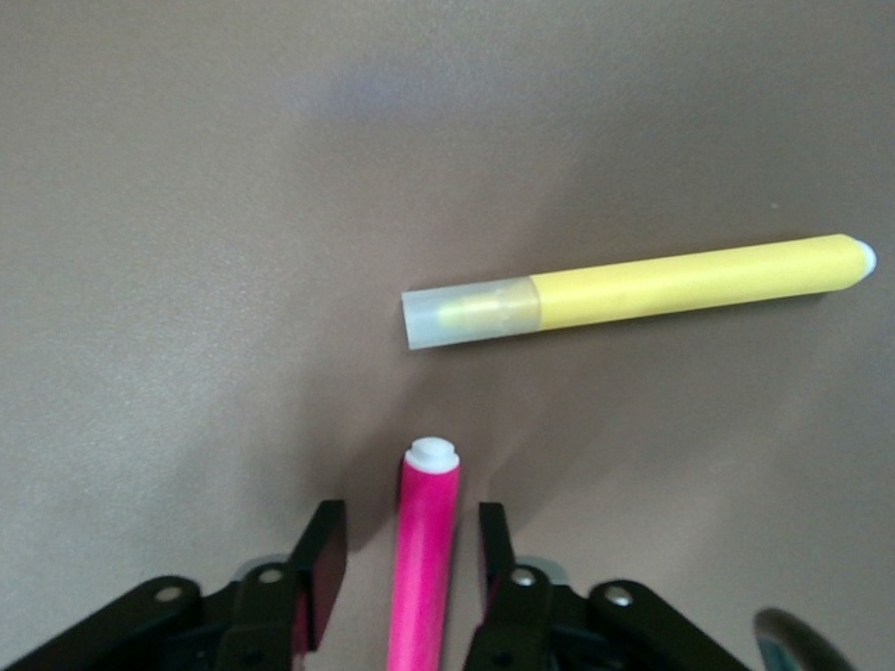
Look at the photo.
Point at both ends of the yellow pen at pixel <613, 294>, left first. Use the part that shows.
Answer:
<405, 323> and <875, 258>
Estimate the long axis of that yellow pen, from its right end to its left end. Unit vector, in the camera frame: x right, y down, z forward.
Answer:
[-0.99, 0.14, -0.09]
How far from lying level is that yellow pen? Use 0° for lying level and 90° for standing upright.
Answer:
0°
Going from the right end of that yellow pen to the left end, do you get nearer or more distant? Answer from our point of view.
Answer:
nearer
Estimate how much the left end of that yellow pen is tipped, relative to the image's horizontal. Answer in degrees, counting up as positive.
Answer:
-8
